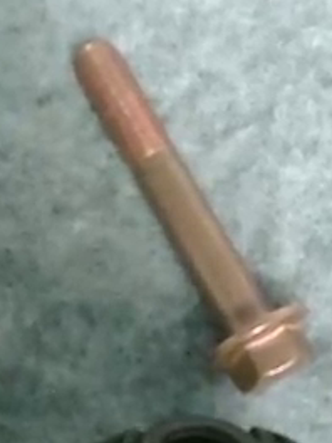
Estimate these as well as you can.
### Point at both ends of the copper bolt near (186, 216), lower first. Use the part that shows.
(279, 378) and (87, 42)

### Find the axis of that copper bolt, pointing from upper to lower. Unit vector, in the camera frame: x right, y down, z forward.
[0.46, 0.81, -0.36]

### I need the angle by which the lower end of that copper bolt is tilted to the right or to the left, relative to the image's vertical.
to the right by 30 deg

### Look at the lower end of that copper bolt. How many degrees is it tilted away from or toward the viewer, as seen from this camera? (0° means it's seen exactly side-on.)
toward the viewer by 22 deg

